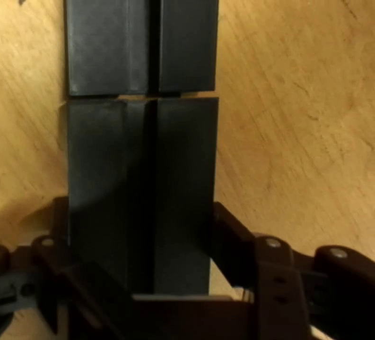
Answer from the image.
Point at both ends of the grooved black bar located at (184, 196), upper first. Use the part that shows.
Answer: (188, 98) and (180, 296)
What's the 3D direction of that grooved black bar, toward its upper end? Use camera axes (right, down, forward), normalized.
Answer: (0.04, -0.99, -0.14)
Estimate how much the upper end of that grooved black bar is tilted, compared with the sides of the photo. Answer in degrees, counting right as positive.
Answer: 2
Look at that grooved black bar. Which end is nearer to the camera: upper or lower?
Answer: Upper.
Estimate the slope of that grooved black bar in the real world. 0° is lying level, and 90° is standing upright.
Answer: 2°.
